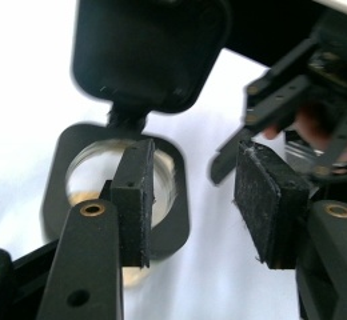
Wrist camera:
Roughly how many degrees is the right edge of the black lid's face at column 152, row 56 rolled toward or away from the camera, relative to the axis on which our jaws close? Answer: 2° away from the camera
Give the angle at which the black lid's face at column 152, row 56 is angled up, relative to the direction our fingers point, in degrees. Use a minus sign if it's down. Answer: -31
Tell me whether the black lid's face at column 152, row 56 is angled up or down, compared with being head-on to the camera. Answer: Down
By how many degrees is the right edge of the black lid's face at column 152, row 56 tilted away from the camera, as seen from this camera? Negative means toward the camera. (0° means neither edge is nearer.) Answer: 0
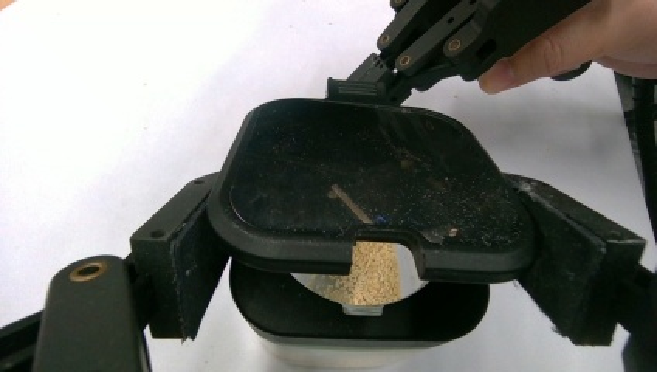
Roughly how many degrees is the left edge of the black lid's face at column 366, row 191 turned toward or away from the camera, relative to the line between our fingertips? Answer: 5° toward the camera
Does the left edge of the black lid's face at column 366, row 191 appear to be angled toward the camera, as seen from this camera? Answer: Yep
